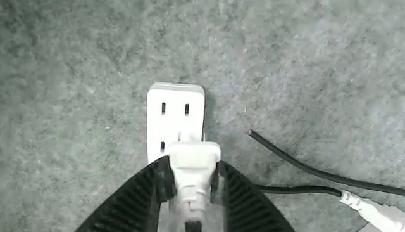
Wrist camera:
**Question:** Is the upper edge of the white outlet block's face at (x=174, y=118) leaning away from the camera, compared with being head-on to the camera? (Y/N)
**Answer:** N

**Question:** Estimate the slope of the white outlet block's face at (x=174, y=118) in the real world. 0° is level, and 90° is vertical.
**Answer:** 3°

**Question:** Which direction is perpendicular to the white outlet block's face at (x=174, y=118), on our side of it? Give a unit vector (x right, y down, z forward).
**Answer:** (-0.04, 0.36, -0.93)

